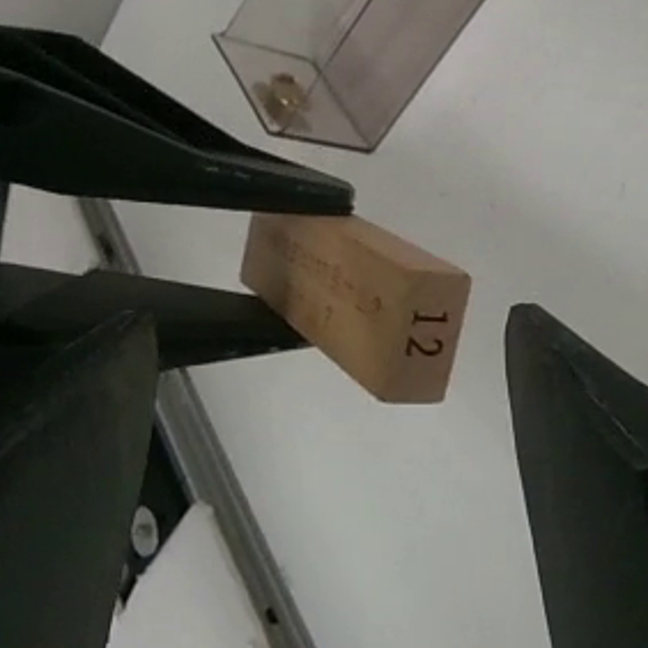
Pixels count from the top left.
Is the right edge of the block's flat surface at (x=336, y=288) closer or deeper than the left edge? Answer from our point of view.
closer
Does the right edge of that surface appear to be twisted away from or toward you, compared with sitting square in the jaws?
toward
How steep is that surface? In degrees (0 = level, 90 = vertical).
13°
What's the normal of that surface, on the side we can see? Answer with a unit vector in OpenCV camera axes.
x=-0.88, y=-0.07, z=-0.48
